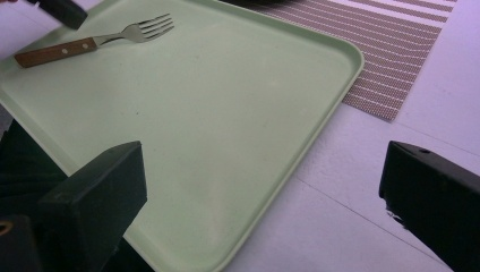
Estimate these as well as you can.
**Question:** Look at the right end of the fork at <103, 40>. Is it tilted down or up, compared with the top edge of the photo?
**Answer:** Up.

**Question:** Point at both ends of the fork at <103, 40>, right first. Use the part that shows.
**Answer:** <173, 23> and <17, 61>

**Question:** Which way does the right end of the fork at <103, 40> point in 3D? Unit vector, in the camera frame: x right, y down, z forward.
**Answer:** (0.94, -0.31, 0.16)

